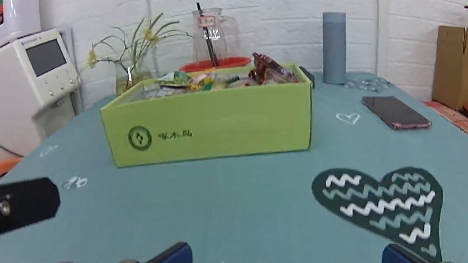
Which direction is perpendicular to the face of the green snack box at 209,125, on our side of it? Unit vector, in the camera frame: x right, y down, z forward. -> (-0.08, 0.38, -0.92)
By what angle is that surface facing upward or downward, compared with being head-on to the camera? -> 21° downward
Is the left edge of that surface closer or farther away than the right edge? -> farther away
